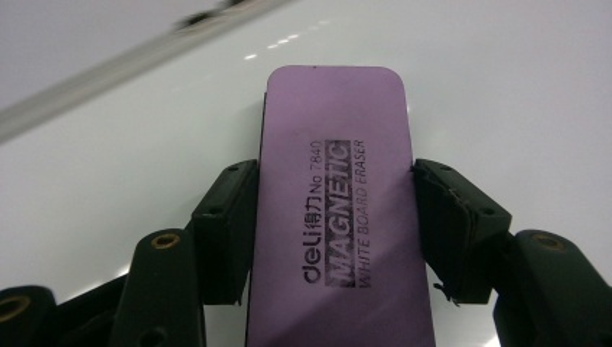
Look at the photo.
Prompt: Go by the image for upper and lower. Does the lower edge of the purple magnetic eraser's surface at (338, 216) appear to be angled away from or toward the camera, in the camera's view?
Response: Toward

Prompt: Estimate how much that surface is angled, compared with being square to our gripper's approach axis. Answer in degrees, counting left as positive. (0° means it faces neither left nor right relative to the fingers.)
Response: 0

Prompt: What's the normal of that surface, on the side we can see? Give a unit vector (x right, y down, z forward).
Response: [0.01, -0.40, -0.92]

